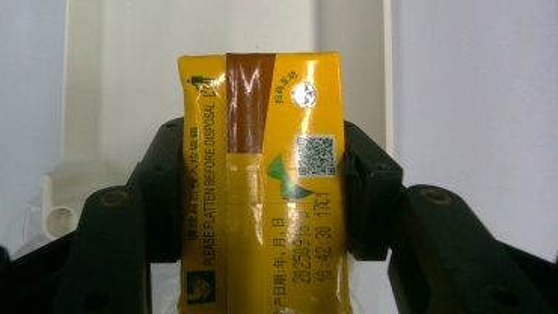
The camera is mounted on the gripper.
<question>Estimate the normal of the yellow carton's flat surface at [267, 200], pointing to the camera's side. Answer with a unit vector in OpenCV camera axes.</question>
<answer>(0.16, 0.04, -0.99)</answer>
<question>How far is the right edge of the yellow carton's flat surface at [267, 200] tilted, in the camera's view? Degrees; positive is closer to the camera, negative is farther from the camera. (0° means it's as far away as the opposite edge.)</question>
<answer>-7</answer>
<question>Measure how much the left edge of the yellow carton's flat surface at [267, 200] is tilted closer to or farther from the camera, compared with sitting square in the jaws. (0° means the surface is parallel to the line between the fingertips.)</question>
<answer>closer by 2°</answer>
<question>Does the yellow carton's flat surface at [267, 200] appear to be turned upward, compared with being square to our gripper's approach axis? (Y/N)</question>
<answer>Y</answer>
